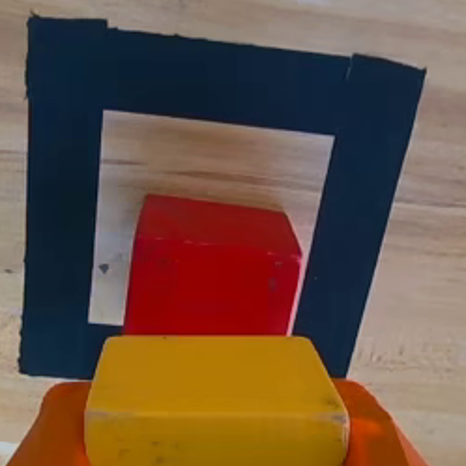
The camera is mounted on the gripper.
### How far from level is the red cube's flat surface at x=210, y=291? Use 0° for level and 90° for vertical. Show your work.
Normal (right, down, forward): [0.08, 0.27, -0.96]
Up: [0.05, 0.30, -0.95]
Result: 2 degrees

